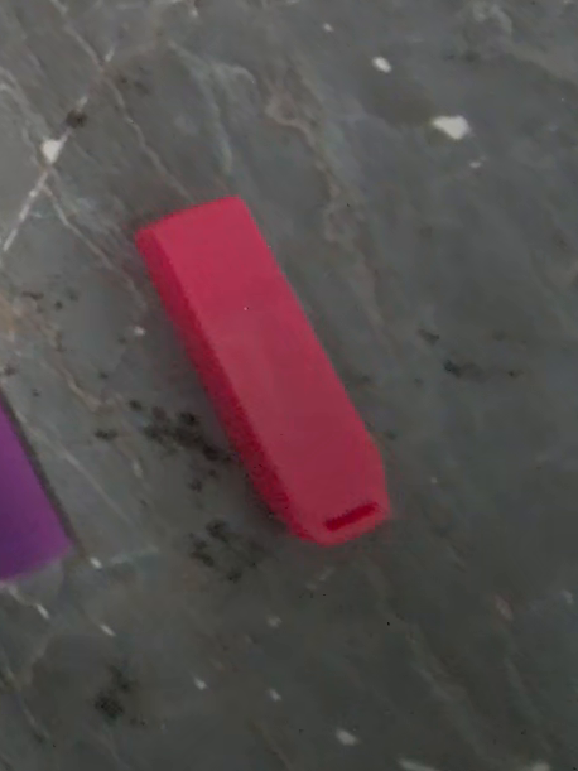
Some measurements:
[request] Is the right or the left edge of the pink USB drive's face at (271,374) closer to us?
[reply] Left.
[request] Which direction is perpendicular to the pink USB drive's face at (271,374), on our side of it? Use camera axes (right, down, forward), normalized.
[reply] (0.59, 0.00, -0.81)
